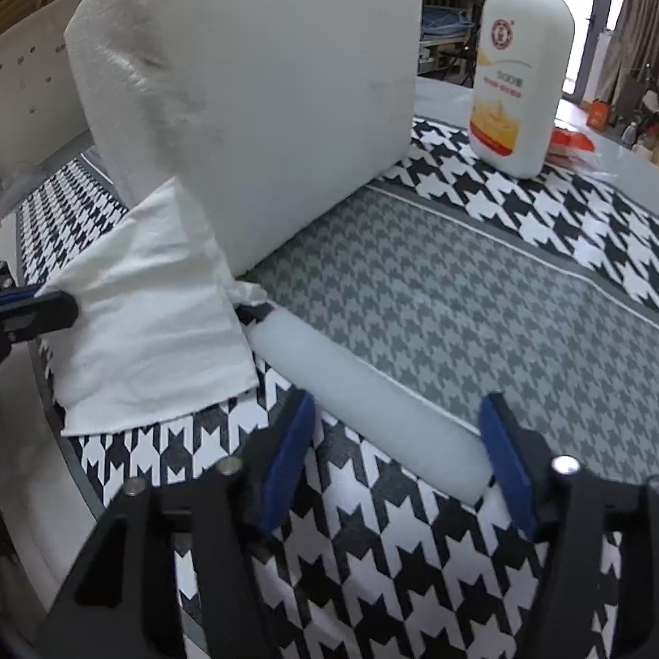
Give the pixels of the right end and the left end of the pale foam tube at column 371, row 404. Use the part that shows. column 491, row 481 and column 258, row 317
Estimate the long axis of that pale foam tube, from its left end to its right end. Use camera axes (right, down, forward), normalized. (0.73, 0.50, -0.47)
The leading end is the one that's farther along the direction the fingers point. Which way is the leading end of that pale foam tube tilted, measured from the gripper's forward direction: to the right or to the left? To the left
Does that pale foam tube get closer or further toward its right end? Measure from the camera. Closer
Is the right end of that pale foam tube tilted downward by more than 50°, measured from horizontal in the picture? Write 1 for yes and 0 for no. 0
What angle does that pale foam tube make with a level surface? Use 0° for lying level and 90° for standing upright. 1°
